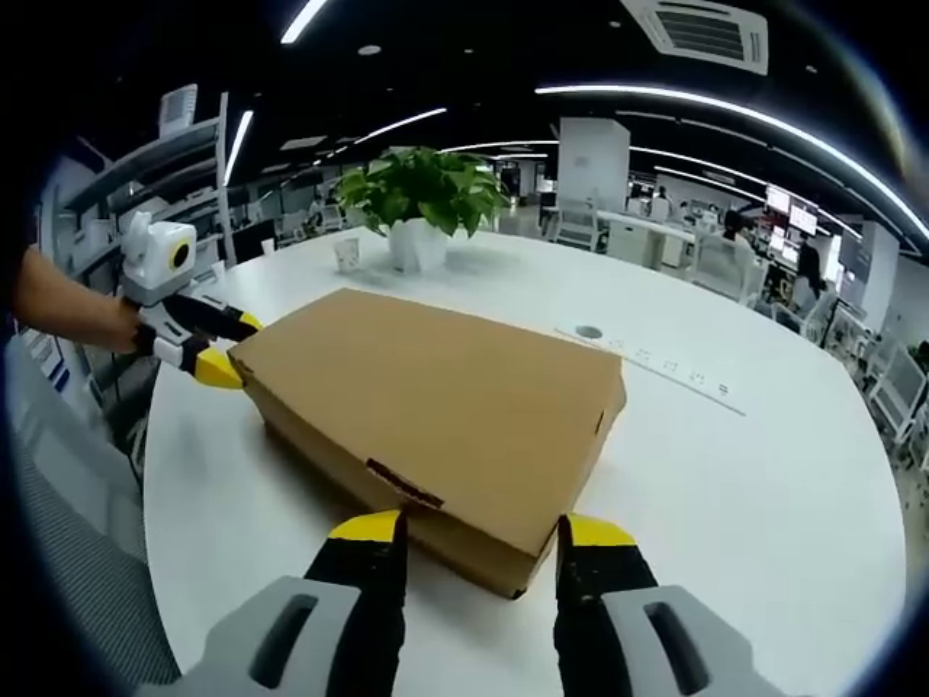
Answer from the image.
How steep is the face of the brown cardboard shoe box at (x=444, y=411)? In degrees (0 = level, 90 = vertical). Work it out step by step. Normal (right, down, forward): x=-0.04, y=-0.85, z=-0.52
Up: x=-0.03, y=-0.86, z=-0.51
Result: 1 degree.
